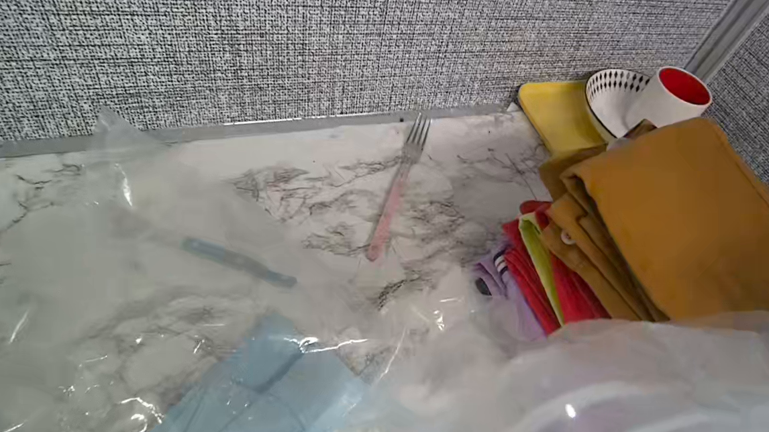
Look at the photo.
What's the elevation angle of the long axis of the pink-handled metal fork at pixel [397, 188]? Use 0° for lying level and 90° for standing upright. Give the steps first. Ends: upper [425, 114]; lower [370, 260]
Axis, lower to upper (right, down, forward): x=0.29, y=-0.72, z=0.63
Up: x=0.21, y=-0.60, z=-0.77
Result: 0 deg
